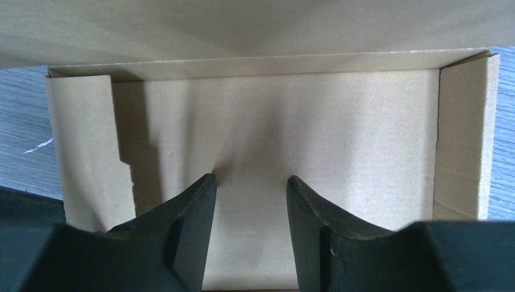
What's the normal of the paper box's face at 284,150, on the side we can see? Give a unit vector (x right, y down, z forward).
(0.00, 0.16, -0.99)
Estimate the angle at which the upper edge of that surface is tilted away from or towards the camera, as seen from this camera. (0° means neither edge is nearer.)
10 degrees towards
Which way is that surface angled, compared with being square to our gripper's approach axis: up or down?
up
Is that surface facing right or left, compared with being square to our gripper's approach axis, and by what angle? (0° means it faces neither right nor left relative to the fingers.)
1 degree left
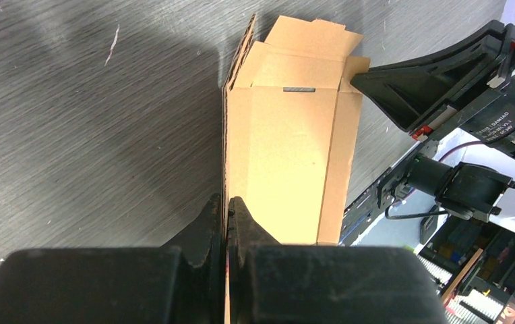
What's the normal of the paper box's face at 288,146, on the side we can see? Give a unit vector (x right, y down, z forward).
(0.54, 0.30, -0.79)
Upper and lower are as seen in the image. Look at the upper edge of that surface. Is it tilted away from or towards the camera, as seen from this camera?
towards
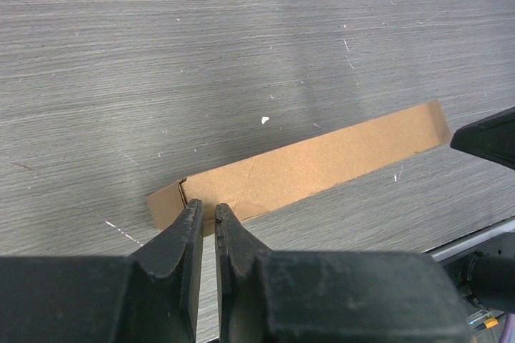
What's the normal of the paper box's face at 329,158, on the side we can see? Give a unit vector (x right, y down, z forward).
(0.41, -0.24, -0.88)
